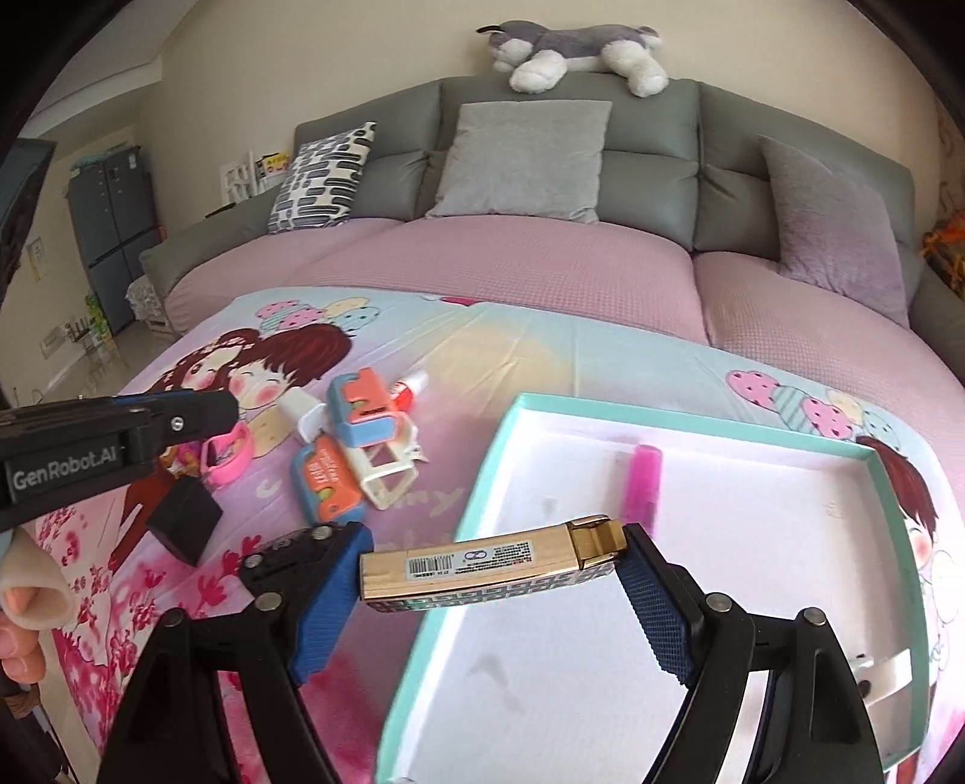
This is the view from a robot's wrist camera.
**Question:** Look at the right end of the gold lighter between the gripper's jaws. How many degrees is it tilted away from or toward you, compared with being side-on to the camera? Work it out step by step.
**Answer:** Ends: right <625, 539>; left <360, 588>
Axis, left to right (right, down, forward): x=0.98, y=-0.15, z=0.09
Result: 2 degrees away.

